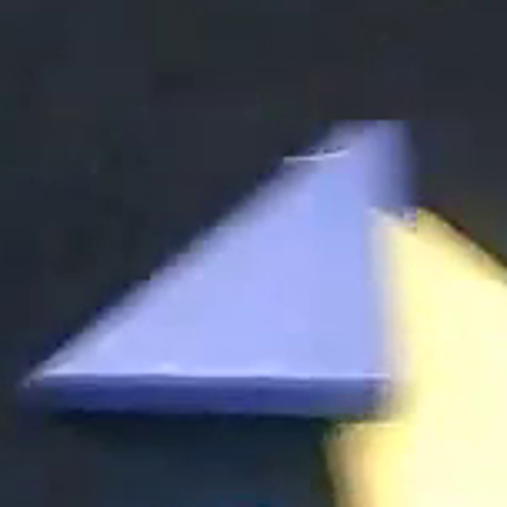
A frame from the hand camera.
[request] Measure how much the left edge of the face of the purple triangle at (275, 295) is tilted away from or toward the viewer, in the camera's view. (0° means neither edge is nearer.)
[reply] Toward the viewer by 6 deg.
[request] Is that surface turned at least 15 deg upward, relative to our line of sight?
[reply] Yes.
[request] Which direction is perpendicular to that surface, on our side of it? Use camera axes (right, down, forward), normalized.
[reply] x=0.08, y=-0.57, z=-0.82
